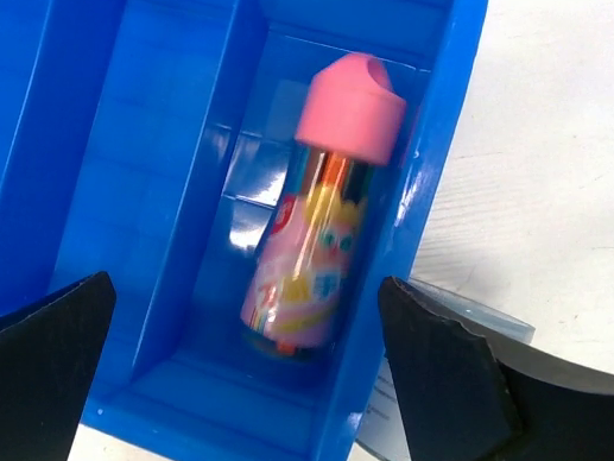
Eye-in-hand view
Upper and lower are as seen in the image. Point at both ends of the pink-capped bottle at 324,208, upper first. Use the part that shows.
374,58 and 277,351
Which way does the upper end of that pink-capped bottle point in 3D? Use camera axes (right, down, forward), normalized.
[0.32, -0.95, 0.08]
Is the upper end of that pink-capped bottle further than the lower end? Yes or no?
Yes
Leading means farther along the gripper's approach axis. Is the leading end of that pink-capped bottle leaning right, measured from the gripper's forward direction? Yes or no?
Yes
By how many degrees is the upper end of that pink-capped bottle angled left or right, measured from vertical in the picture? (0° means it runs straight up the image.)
18 degrees right
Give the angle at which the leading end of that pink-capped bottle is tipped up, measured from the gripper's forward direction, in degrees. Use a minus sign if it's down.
37
